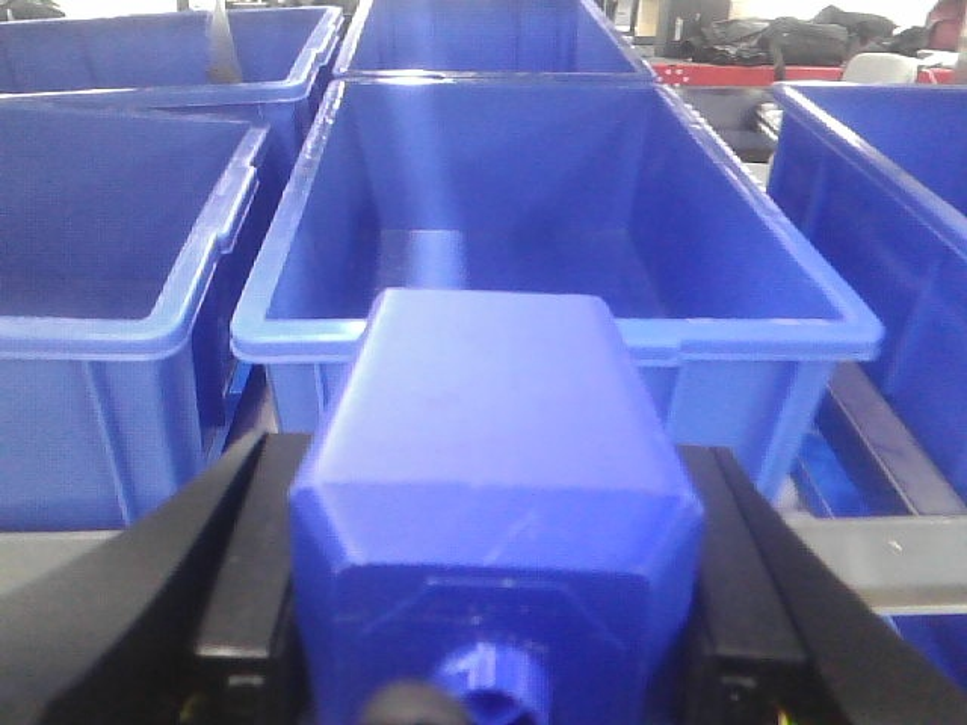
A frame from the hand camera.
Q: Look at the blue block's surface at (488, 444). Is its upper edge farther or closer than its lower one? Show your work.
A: Normal (right, down, forward): (0.04, -0.86, -0.50)
Result: Farther.
